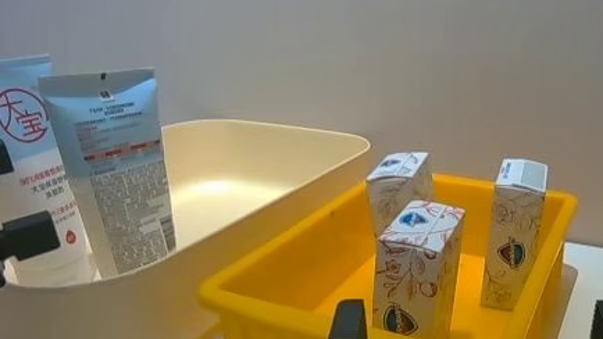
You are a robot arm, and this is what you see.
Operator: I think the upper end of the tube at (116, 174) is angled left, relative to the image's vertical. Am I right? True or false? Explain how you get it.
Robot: Ends: upper (92, 72); lower (139, 271)
Result: True
